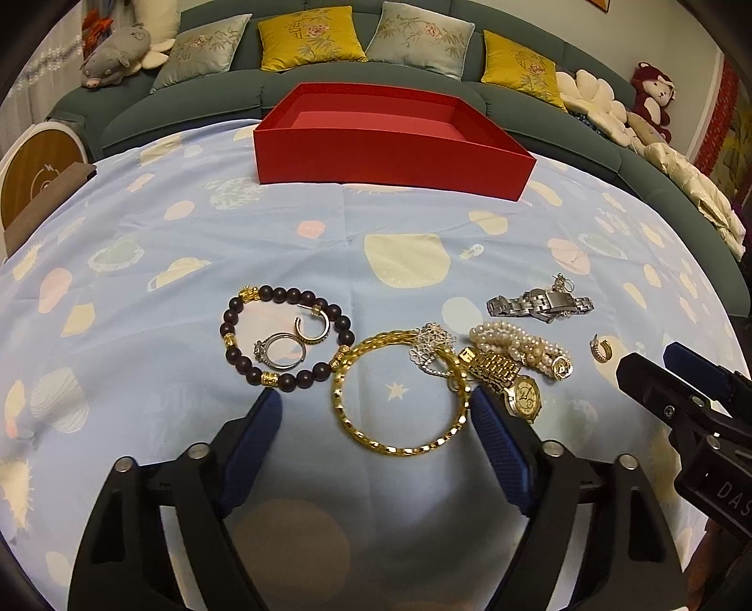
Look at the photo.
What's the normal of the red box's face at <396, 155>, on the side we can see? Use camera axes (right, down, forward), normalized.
x=0.06, y=0.82, z=-0.57
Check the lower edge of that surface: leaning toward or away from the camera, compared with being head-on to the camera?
Away
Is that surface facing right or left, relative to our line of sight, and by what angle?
7° right
